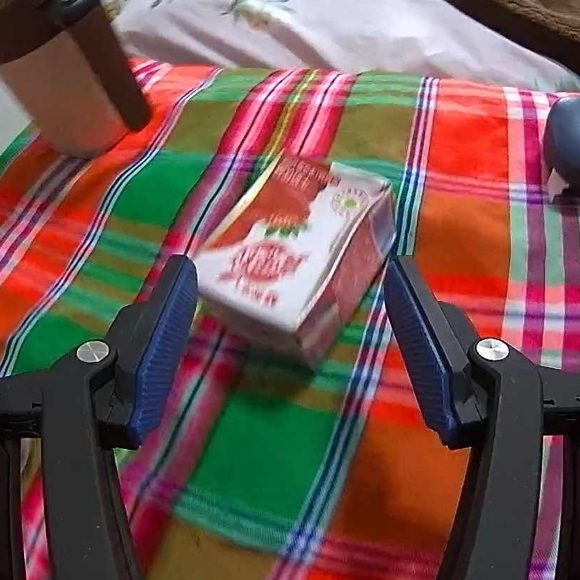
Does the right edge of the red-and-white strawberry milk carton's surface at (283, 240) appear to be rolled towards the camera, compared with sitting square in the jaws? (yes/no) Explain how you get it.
Normal (right, down, forward): x=-0.19, y=-0.47, z=-0.86
Line between the fingertips: x=1.00, y=0.00, z=0.01
Result: Yes
